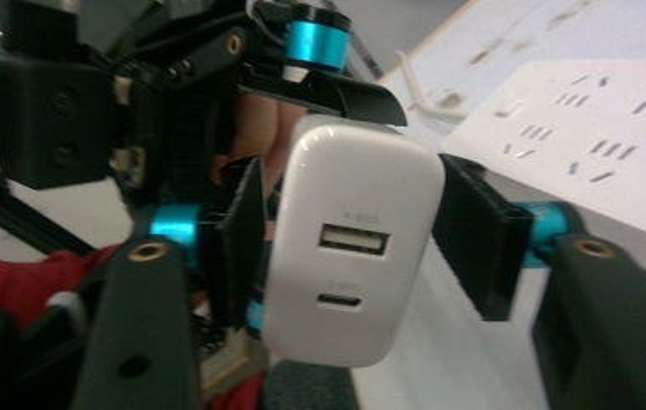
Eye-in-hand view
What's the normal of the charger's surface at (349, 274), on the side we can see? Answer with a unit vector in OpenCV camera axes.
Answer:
[0.04, 0.30, -0.95]
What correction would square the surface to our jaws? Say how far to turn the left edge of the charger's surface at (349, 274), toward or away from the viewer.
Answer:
Turn it away from the viewer by 1 degree.
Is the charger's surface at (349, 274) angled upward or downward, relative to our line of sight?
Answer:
Down.
